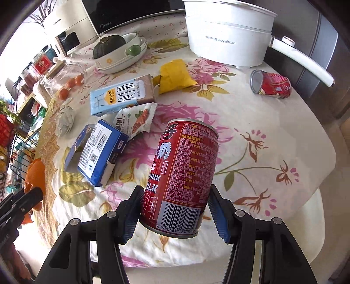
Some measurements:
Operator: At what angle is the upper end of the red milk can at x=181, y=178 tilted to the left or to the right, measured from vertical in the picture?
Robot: 13 degrees right
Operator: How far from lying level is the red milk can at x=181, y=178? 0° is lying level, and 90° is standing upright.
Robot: 7 degrees
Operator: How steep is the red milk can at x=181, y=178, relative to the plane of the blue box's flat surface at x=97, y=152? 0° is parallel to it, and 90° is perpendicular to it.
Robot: 9 degrees
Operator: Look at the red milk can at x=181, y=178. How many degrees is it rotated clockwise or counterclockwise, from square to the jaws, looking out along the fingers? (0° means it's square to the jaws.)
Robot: 15 degrees CW
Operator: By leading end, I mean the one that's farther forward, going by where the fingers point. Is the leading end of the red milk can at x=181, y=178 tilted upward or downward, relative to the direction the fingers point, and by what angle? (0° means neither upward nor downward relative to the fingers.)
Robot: 61 degrees up
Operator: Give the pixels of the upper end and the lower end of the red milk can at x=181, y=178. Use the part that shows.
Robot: x=194, y=119 and x=166, y=236
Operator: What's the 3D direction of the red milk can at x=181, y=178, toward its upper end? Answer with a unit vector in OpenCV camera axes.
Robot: (0.24, -0.92, 0.32)
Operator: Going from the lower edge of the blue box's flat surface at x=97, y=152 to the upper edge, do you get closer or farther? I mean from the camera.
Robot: Farther
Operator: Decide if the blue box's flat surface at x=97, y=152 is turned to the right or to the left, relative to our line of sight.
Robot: Left
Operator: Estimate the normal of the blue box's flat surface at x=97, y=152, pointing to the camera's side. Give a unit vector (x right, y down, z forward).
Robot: (-0.18, -0.22, -0.96)
